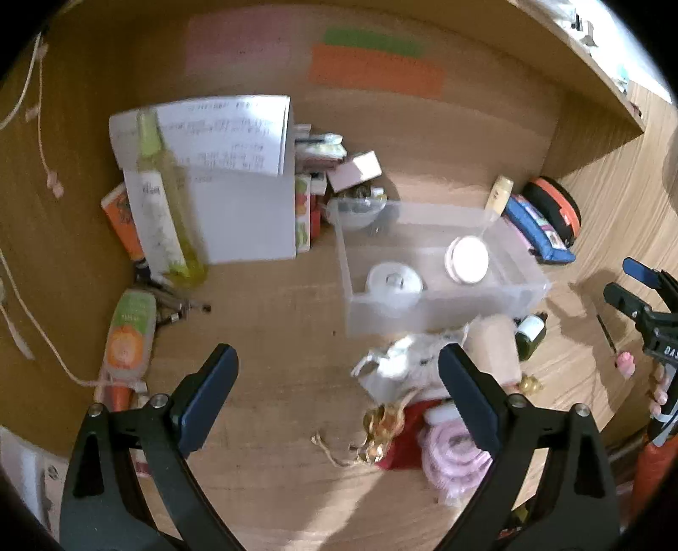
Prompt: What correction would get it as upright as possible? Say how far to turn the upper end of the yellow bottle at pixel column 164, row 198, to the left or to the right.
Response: Turn it 2° left

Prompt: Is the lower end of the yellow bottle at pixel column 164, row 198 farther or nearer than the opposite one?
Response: Farther

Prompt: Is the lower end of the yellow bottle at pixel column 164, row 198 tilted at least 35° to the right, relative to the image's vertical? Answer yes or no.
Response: No

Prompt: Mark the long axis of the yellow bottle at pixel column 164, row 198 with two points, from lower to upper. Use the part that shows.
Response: column 194, row 286 and column 147, row 107

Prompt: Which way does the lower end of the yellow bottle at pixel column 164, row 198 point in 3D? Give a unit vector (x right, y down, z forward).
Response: x=-0.06, y=0.74, z=0.67

